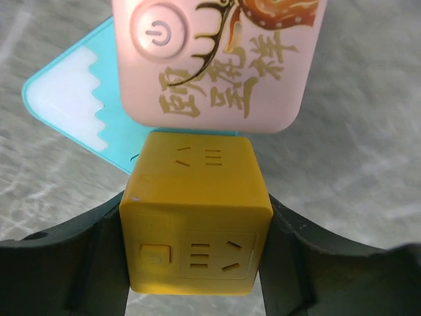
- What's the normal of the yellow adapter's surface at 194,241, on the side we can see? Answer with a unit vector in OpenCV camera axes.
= [0.03, 0.43, -0.90]
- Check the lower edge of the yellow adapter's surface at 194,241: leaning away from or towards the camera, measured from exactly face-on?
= Away
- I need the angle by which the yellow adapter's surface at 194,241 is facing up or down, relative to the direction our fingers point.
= 24 degrees up
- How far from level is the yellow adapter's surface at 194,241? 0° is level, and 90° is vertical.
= 10 degrees
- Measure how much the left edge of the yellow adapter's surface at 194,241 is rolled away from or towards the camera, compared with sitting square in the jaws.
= 2 degrees towards
